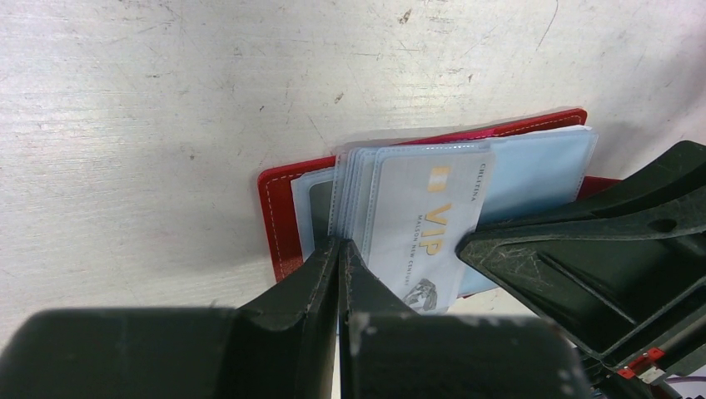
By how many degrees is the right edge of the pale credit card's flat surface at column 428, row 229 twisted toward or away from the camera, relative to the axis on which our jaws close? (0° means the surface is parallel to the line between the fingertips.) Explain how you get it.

Normal (right, down, forward): [0.35, 0.46, -0.81]
Line between the fingertips: [1.00, 0.01, -0.01]
Result: 21° away from the camera

